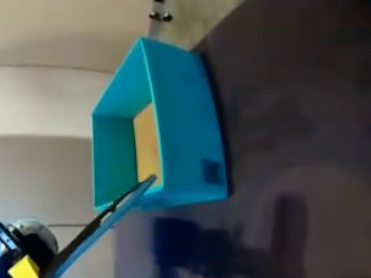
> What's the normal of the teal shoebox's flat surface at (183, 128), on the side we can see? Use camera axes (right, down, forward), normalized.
x=0.60, y=-0.34, z=-0.73
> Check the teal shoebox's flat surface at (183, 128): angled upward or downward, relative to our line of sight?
Up
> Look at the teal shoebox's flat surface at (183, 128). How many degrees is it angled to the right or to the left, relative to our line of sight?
Right by 39°
